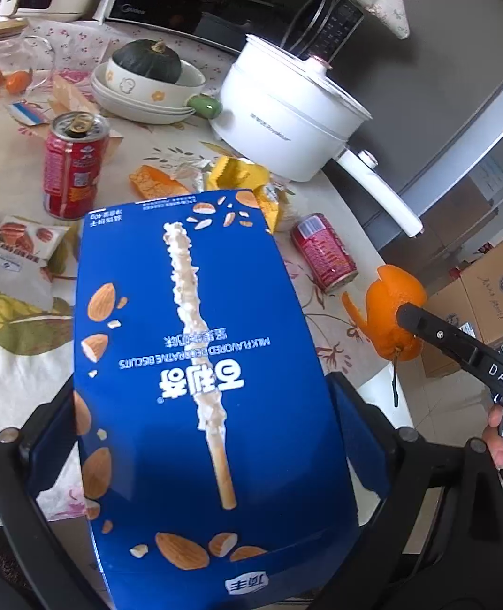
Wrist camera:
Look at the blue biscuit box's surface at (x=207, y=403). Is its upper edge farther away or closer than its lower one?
Farther away
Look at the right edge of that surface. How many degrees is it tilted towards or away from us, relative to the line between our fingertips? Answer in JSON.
{"direction": "towards", "degrees": 1}
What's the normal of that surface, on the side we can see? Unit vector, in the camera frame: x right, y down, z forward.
x=0.13, y=-0.49, z=-0.86
